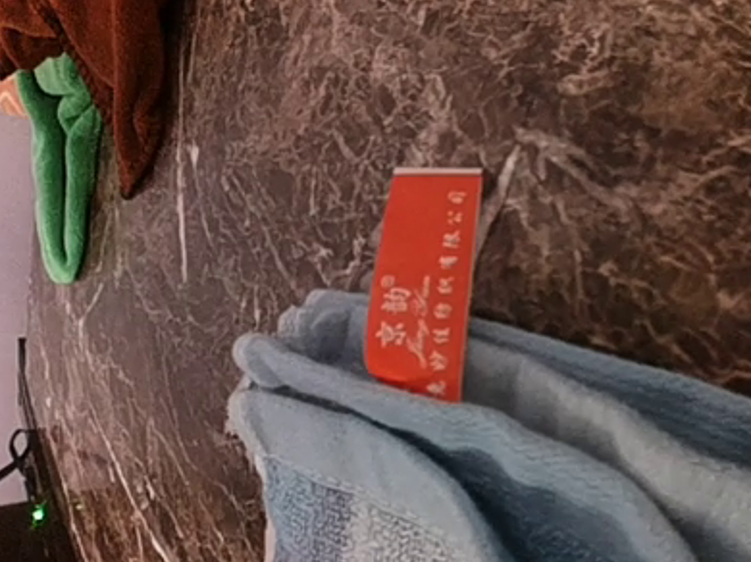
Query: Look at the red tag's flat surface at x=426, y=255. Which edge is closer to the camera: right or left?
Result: Right
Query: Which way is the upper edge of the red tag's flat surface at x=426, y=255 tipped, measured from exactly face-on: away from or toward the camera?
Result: Away
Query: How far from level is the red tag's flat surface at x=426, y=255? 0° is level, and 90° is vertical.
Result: 36°
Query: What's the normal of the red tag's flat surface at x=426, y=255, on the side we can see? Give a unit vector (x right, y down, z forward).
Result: x=-0.37, y=-0.37, z=-0.85
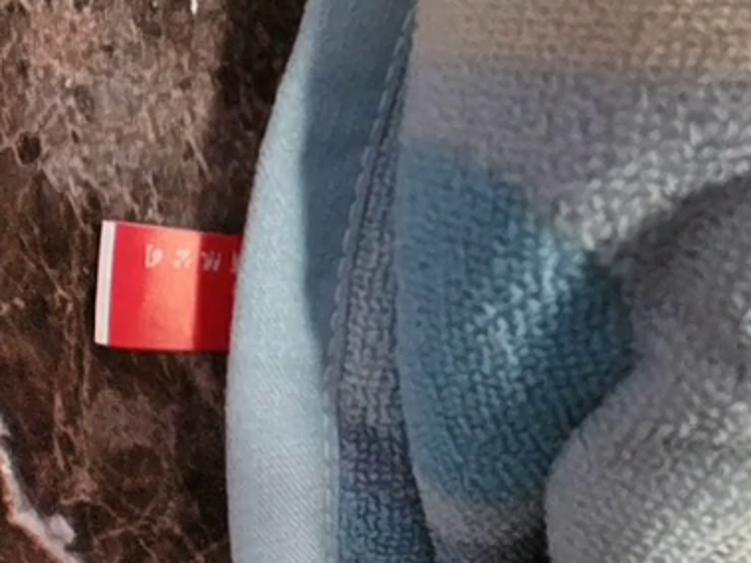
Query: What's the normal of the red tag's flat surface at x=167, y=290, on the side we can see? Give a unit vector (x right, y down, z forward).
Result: x=0.32, y=0.18, z=-0.93
